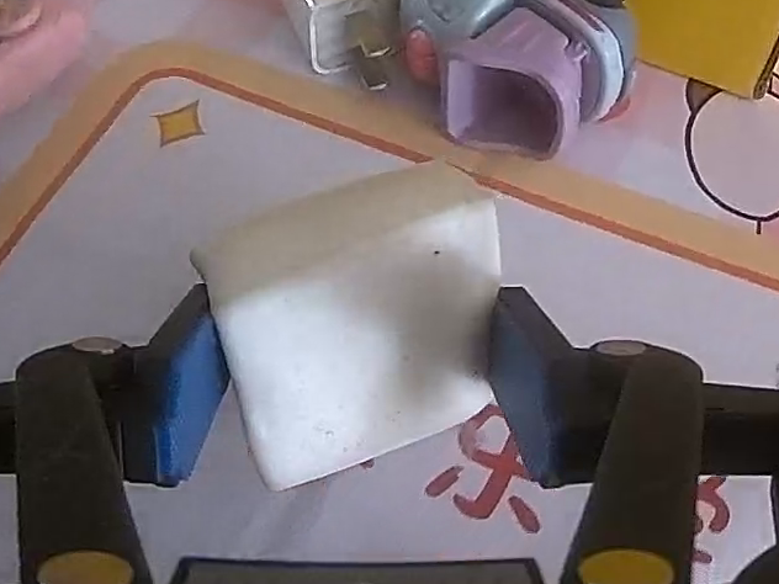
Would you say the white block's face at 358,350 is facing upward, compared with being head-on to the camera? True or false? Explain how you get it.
Normal (right, down, forward): x=0.32, y=0.44, z=-0.84
Result: False
